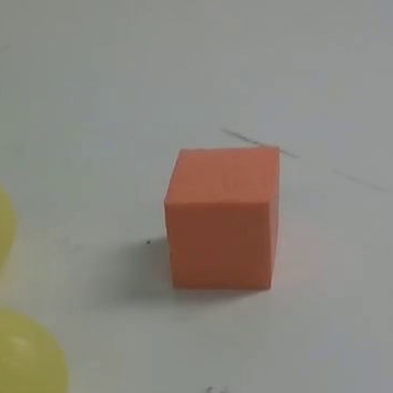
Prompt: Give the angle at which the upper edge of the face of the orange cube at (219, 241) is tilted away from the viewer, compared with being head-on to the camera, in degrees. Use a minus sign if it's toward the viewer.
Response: -36

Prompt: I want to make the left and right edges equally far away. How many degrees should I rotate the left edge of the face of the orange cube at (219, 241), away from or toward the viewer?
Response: Turn it 8 deg toward the viewer

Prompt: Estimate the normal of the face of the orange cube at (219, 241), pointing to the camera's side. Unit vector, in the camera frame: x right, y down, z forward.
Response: [-0.13, 0.55, -0.82]

